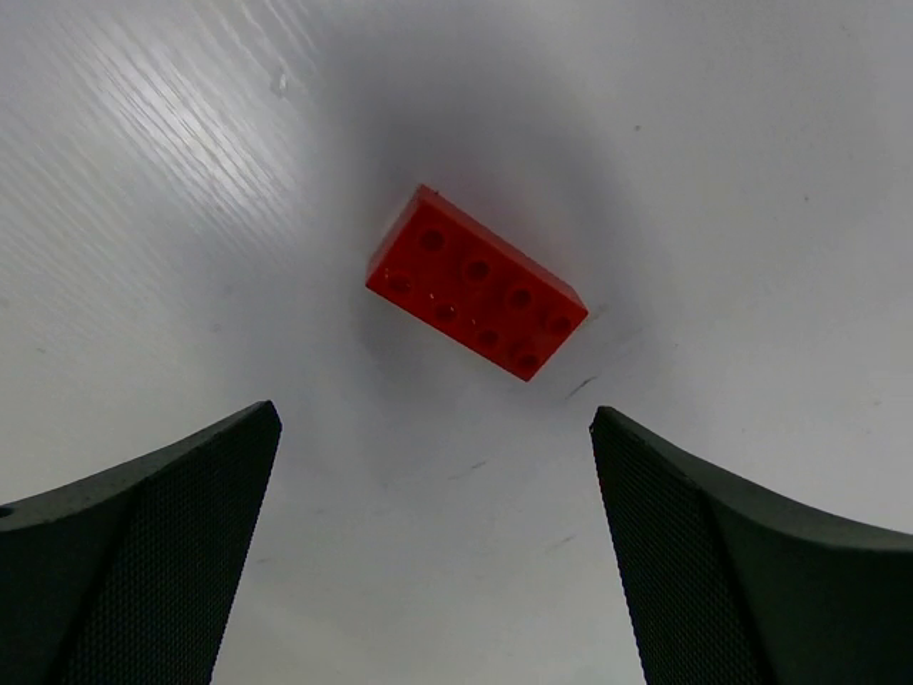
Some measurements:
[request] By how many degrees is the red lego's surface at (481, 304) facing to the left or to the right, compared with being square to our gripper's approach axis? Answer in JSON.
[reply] {"direction": "right", "degrees": 7}
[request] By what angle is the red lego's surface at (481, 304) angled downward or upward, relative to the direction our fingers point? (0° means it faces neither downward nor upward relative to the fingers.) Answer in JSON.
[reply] {"direction": "up", "degrees": 23}
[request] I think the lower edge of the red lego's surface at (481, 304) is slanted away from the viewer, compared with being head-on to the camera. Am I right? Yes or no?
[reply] Yes.
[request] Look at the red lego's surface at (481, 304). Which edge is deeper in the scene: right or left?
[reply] Right.
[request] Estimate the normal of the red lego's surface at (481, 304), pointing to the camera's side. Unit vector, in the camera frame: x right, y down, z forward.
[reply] [0.10, 0.45, -0.89]
